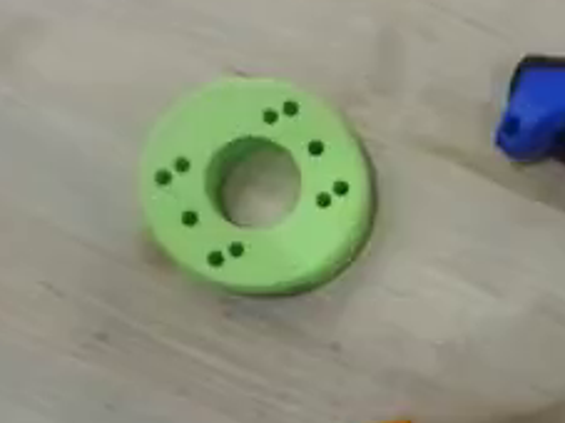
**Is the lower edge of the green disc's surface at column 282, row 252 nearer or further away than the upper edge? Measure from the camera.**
nearer

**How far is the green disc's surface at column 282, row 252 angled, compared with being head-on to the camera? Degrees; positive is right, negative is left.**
-13

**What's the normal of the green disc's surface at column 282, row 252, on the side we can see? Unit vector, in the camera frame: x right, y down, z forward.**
[-0.21, -0.24, -0.95]

